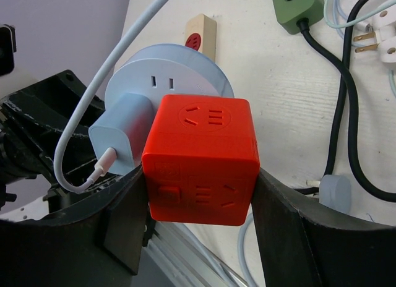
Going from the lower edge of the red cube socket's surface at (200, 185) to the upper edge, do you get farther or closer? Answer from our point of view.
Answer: Closer
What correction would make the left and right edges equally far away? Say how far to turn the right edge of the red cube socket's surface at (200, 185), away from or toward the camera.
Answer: Turn it 6° away from the camera
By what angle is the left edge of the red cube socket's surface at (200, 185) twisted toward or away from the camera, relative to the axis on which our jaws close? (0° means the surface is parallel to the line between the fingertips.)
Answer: 4° away
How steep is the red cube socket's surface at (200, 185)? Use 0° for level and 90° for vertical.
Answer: 54°
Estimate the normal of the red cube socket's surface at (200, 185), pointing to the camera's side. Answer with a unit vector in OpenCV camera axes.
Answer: [-0.08, 0.53, -0.85]
